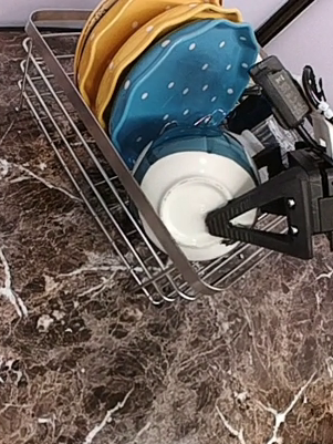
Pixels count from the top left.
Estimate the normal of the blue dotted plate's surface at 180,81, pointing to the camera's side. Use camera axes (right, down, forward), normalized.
(0.66, 0.70, -0.28)
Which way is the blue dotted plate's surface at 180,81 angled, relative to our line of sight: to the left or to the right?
to the right
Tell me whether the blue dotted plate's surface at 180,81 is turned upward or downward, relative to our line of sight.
downward
